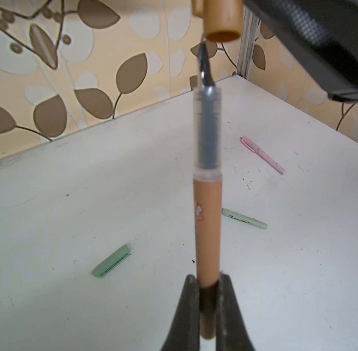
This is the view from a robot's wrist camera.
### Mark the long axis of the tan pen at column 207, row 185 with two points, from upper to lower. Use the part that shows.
column 207, row 42 and column 208, row 338

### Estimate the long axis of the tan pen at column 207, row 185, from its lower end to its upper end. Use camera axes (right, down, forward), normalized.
[-0.04, -0.96, -0.27]

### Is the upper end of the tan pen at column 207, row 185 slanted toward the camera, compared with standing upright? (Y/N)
N

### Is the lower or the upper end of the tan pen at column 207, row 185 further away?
The lower end.

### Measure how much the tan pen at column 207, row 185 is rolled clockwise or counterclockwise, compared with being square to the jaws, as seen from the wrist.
0 deg.

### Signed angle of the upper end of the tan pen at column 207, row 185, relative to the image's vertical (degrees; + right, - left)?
0

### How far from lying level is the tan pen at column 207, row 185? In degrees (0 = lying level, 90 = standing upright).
57 deg.

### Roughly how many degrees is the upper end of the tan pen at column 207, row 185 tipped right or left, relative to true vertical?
Left by 5 deg.

